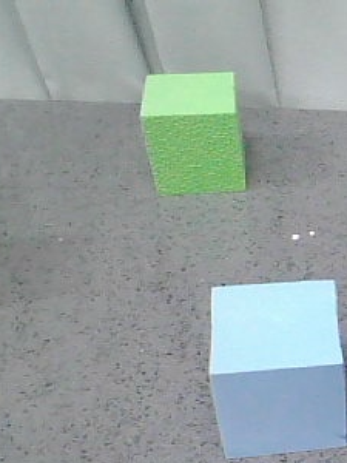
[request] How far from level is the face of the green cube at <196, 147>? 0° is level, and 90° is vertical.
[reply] 89 deg.
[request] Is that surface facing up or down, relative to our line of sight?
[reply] Down.
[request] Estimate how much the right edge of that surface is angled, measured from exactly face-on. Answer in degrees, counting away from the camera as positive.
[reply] -3
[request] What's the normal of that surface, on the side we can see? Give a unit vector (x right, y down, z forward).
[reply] x=-0.06, y=0.59, z=-0.80
